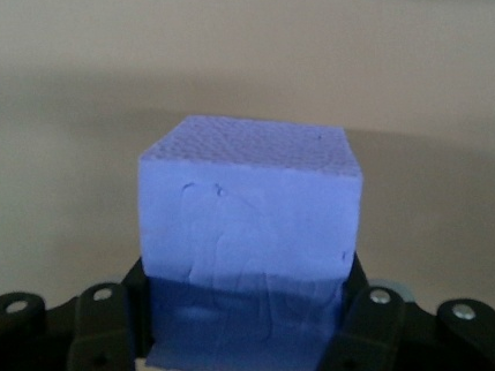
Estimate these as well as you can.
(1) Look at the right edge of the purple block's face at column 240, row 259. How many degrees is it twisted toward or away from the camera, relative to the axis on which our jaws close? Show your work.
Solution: Normal (right, down, forward): (-0.09, 0.36, -0.93)
Line between the fingertips: (1.00, -0.01, -0.08)
Result: Toward by 1°.
